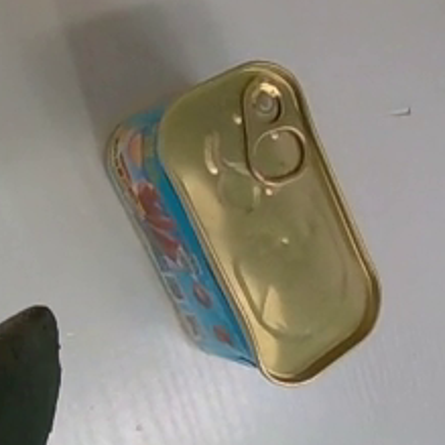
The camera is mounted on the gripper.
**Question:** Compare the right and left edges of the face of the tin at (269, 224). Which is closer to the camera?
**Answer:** the left edge

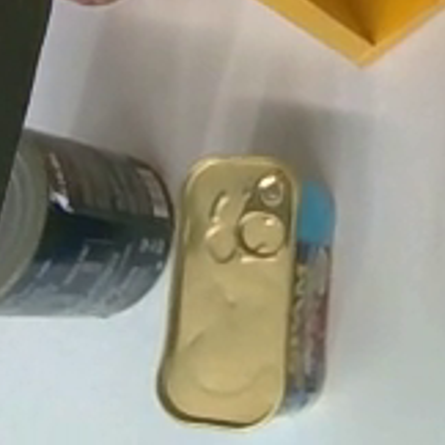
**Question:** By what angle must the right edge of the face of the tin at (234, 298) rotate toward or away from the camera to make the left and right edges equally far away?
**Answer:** turn it away from the camera by 24°

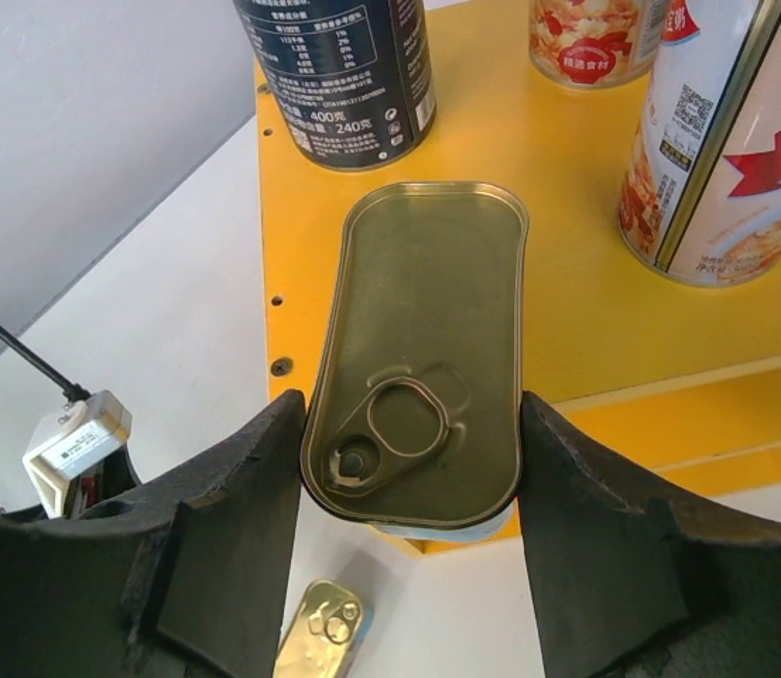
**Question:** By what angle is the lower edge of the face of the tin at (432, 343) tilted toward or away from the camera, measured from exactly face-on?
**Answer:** toward the camera by 26°

